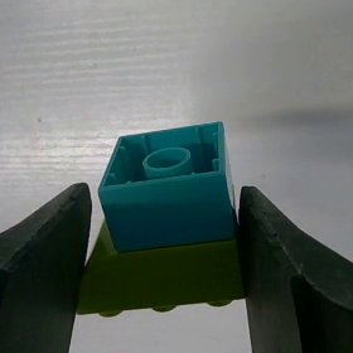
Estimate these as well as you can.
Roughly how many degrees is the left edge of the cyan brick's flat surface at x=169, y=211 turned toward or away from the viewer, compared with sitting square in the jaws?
1° toward.

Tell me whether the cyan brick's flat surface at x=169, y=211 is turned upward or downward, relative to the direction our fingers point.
Up.

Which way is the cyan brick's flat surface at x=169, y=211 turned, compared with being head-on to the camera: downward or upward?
Down.

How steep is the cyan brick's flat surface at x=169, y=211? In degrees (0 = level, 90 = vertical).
14°.

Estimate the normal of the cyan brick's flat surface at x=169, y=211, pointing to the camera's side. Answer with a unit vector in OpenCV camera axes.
x=-0.01, y=0.48, z=-0.88

